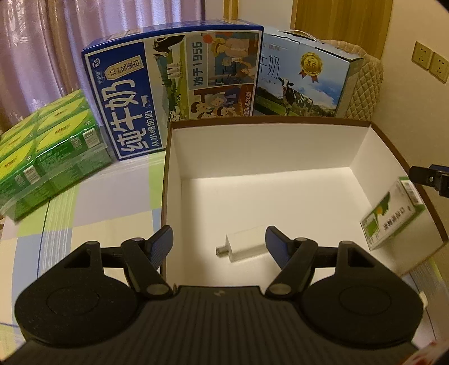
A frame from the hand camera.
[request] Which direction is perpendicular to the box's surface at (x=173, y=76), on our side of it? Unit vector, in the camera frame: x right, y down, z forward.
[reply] x=0.33, y=0.74, z=-0.58
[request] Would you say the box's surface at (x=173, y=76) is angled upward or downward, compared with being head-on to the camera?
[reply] Downward
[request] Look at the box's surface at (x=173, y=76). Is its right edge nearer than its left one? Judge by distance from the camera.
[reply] No
